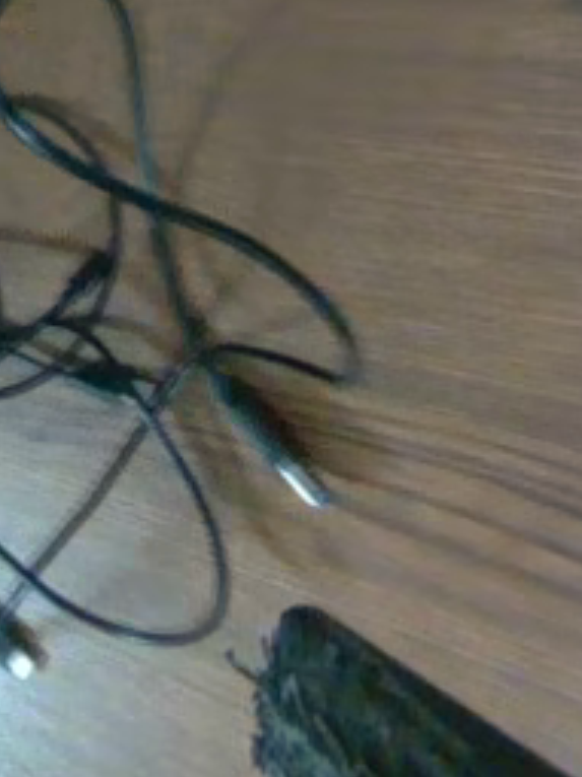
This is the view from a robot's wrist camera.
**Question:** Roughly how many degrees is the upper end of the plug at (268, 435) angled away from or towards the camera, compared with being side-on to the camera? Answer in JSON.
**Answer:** {"direction": "away", "degrees": 7}

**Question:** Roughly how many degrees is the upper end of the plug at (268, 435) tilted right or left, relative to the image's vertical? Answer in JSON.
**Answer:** {"direction": "left", "degrees": 38}

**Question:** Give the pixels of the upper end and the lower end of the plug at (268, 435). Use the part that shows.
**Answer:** (215, 367) and (324, 507)

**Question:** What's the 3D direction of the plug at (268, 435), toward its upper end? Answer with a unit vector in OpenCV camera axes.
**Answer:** (-0.60, -0.79, 0.14)

